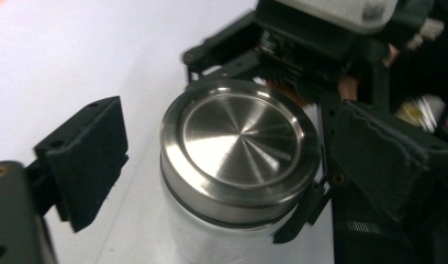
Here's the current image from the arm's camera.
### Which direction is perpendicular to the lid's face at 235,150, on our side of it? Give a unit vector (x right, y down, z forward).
x=0.09, y=-0.53, z=-0.84

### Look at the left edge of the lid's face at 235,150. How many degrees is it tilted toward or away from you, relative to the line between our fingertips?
toward by 3°

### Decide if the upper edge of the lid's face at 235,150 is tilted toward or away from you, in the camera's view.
away

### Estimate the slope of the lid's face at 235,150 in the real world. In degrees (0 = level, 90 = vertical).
3°

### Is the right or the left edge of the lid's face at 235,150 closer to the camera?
left

